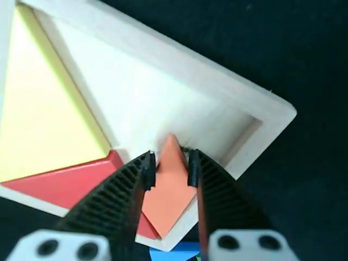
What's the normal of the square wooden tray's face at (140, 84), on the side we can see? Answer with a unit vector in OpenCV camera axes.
(-0.05, 0.58, -0.82)
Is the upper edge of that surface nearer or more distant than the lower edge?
Nearer
